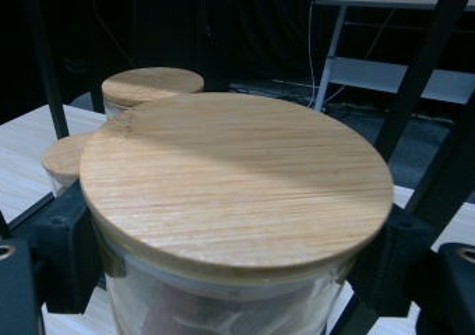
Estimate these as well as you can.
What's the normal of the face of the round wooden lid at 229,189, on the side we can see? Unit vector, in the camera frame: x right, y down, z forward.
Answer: x=0.13, y=-0.79, z=-0.60
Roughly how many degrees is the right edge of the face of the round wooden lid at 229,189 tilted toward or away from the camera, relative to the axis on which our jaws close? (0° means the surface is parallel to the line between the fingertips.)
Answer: 1° away.
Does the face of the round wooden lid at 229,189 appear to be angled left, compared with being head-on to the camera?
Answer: No.
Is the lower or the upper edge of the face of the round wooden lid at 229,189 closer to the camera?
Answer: Lower.
